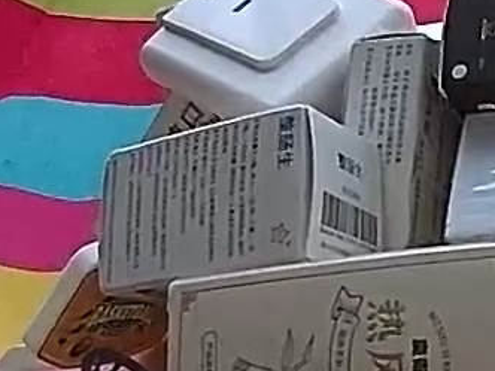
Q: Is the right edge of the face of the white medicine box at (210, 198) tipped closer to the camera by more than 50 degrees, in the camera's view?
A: no
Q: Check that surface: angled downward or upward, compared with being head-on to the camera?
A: up
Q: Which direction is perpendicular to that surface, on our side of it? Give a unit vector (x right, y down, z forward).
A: (-0.57, -0.23, -0.79)
